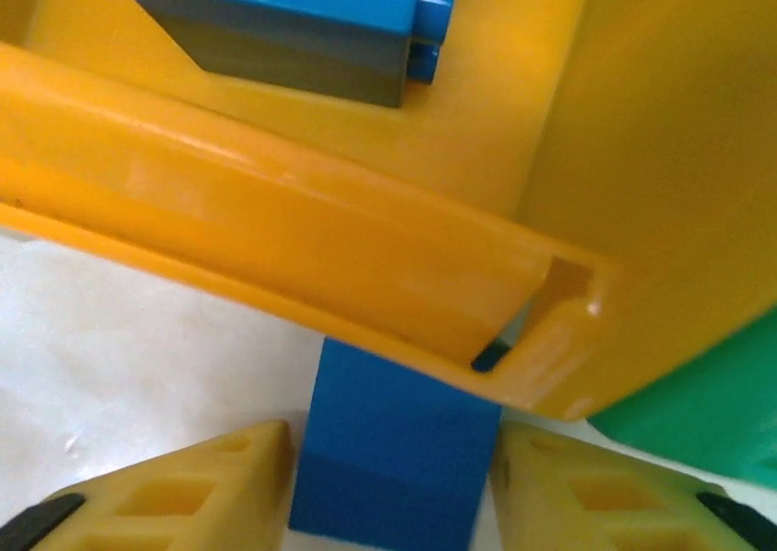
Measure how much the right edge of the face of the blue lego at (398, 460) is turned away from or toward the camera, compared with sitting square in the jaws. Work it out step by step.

Normal (right, down, forward): (-0.05, 0.04, -1.00)
Line between the fingertips: (1.00, 0.00, 0.00)
Result: toward by 3°

